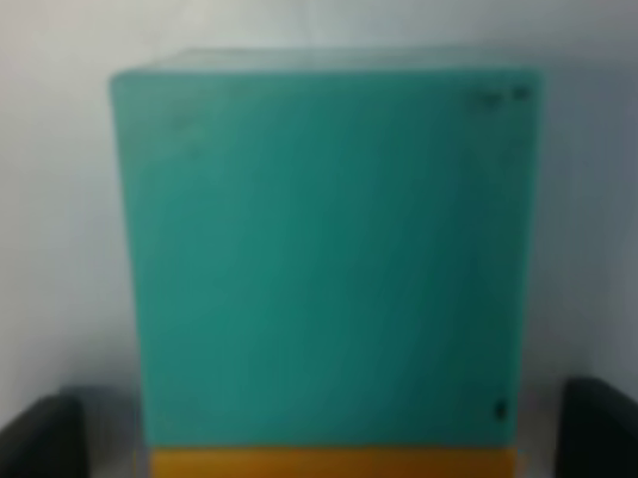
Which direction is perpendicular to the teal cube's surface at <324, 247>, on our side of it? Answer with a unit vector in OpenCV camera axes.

[0.04, 0.31, -0.95]

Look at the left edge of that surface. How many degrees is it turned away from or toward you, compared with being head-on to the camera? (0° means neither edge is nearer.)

toward me by 3 degrees

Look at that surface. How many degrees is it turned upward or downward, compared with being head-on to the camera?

downward by 19 degrees

